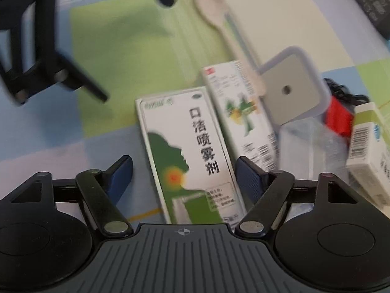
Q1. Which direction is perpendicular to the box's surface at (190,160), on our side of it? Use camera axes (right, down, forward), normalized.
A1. (0.21, -0.19, -0.96)

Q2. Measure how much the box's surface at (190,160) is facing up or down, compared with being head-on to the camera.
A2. 8 deg up.

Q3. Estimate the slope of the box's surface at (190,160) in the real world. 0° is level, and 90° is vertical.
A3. 1 deg.

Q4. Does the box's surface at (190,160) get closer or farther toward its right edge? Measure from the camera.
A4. Farther.

